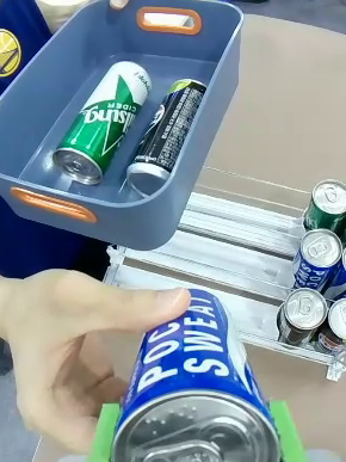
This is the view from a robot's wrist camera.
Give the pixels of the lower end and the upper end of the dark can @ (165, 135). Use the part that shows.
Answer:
(139, 192) and (193, 78)
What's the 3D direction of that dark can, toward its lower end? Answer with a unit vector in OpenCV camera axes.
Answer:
x=-0.33, y=0.85, z=-0.40
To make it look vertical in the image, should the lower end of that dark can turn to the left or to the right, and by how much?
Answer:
turn it to the right by 26°
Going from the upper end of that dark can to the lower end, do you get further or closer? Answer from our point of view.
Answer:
closer
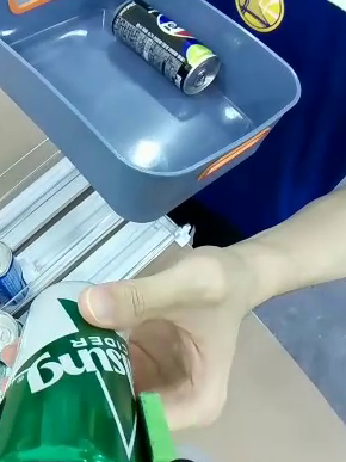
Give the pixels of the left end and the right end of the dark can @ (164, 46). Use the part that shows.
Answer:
(117, 12) and (210, 83)
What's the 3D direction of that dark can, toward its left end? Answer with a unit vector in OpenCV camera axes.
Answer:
x=-0.65, y=-0.73, z=0.21
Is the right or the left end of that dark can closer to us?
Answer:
the right end
